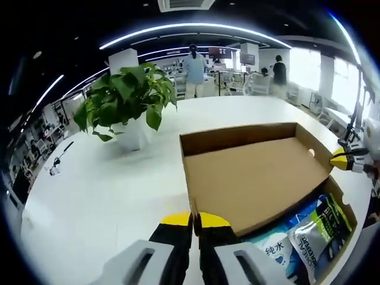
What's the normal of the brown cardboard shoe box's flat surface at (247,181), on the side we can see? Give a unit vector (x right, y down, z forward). (-0.09, -0.77, -0.64)
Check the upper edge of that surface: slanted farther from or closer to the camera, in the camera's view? Farther.
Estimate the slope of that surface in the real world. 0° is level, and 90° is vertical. 5°.
